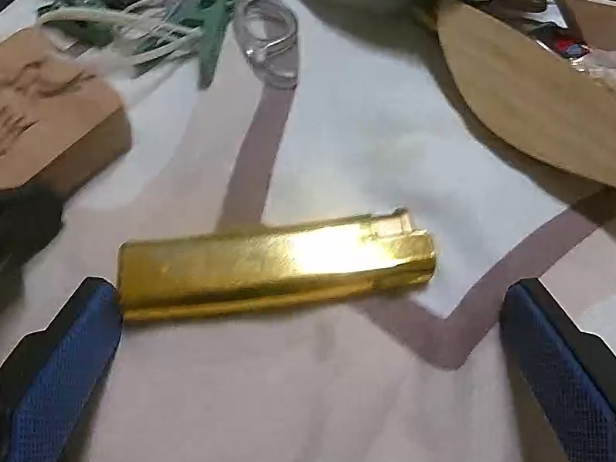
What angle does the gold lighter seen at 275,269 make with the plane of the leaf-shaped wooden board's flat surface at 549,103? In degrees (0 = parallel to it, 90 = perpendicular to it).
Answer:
47°
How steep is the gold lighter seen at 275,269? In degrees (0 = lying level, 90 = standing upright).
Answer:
1°
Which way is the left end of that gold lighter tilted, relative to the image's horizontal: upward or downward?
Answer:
Downward
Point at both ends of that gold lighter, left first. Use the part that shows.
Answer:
117,287 and 432,242
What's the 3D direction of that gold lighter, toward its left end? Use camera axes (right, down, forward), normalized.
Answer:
(-0.98, 0.15, -0.09)
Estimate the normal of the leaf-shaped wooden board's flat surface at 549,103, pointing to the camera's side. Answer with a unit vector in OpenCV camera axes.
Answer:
(-0.66, 0.10, -0.75)
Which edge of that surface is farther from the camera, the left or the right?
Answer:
The left edge
